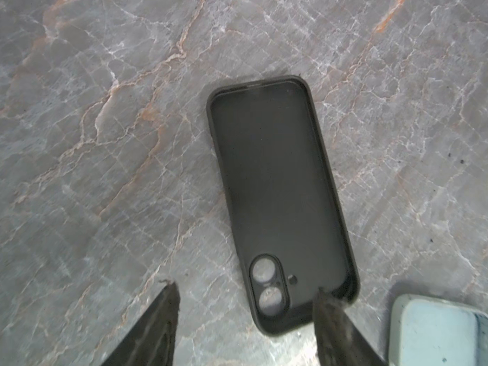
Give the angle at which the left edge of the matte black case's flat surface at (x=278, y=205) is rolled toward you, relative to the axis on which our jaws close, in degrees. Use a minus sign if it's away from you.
7
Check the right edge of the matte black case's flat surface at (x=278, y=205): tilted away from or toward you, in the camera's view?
Away
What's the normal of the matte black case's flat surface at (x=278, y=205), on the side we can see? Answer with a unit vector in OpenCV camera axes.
[0.12, -0.01, -0.99]
